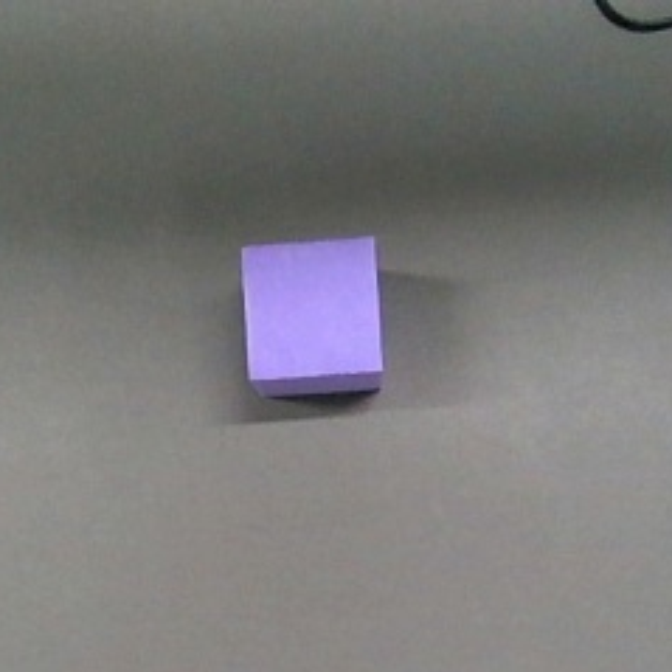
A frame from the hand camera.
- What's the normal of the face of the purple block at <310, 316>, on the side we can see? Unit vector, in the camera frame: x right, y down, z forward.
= (-0.03, -0.16, -0.99)
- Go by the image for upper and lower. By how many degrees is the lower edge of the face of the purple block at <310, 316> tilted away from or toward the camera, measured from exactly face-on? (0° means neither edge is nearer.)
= Toward the camera by 10 deg
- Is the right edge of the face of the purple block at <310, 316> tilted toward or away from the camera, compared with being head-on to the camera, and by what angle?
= Toward the camera by 3 deg
